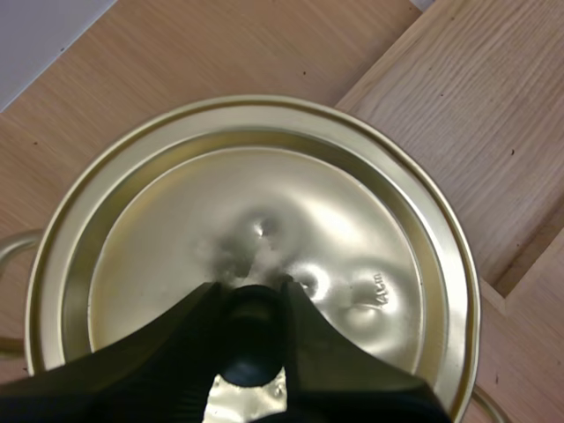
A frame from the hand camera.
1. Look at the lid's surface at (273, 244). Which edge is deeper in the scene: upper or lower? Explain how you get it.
Normal (right, down, forward): x=0.02, y=0.08, z=-1.00
Result: Lower.
